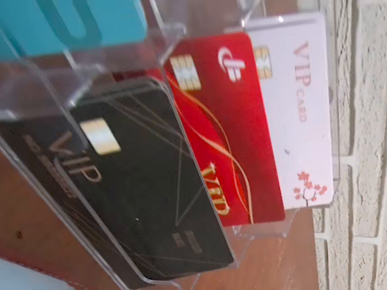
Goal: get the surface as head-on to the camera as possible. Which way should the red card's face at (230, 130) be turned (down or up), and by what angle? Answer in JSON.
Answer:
{"turn": "up", "degrees": 35}
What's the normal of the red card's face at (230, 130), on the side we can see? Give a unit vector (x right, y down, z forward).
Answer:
[-0.12, 0.60, -0.79]
